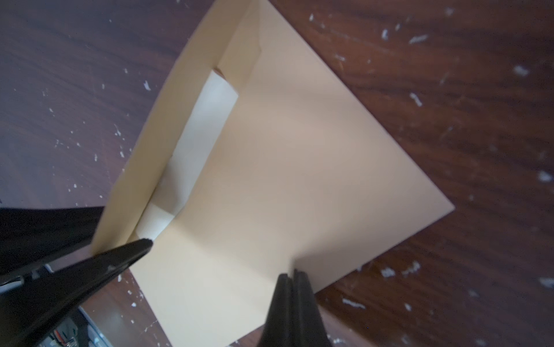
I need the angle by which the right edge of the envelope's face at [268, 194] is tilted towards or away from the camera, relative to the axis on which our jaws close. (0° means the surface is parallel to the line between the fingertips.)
22° towards.
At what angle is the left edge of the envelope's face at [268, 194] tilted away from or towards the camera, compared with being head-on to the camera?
26° away.
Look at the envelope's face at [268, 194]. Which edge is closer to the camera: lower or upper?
Upper.
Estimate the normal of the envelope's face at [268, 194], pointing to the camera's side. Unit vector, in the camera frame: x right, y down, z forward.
x=-0.38, y=0.15, z=-0.91
